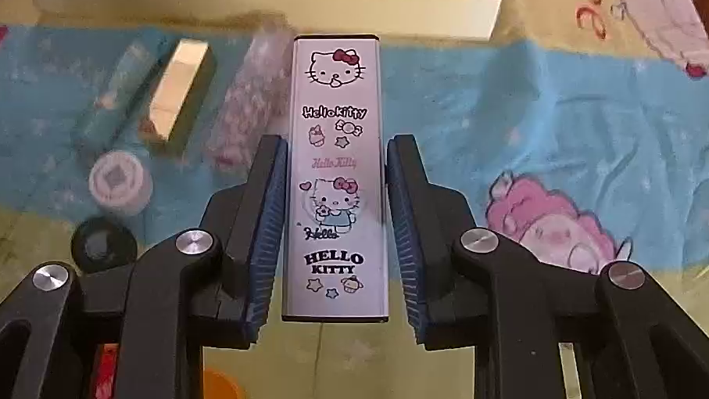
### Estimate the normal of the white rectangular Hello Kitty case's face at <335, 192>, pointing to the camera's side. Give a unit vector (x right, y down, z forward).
[-0.03, -0.18, -0.98]

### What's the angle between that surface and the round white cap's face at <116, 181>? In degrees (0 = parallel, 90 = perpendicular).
11 degrees

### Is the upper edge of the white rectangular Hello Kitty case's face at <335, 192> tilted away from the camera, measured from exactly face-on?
yep

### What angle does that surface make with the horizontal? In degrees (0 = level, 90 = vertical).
12 degrees

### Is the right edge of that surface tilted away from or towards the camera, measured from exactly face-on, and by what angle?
towards by 4 degrees

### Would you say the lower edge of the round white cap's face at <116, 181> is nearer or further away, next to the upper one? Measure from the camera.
nearer

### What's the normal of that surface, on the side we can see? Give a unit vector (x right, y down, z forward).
[0.00, -0.37, -0.93]

